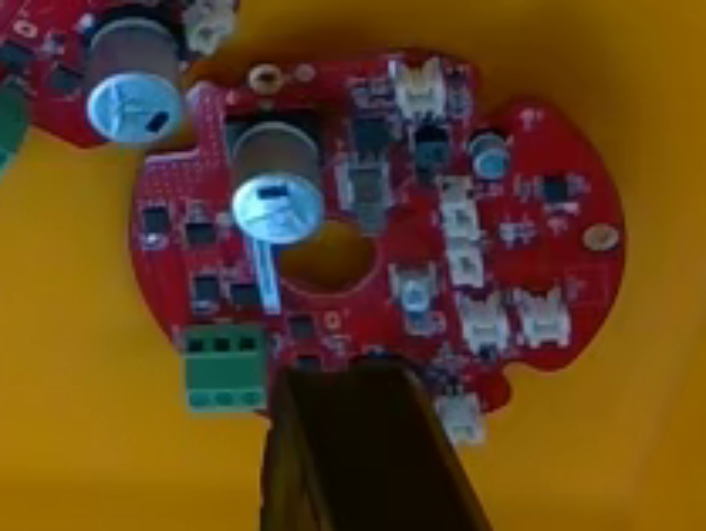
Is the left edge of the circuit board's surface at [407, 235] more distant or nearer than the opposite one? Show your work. Normal (right, down, forward): (0.12, 0.65, -0.75)
Result: Nearer
